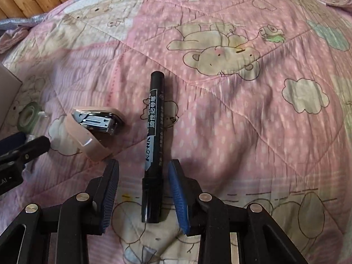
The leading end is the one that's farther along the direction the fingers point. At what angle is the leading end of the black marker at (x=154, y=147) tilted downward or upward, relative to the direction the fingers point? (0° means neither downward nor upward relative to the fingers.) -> Upward by 48°
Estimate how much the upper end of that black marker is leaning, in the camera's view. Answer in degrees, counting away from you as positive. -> 22
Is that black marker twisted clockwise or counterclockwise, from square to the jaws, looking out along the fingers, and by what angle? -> Clockwise by 5°
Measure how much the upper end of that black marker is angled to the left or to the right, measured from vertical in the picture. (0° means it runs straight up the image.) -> To the right by 2°
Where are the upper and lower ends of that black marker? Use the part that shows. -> (x=156, y=71) and (x=151, y=223)
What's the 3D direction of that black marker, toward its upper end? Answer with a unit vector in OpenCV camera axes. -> [-0.02, -0.92, 0.39]
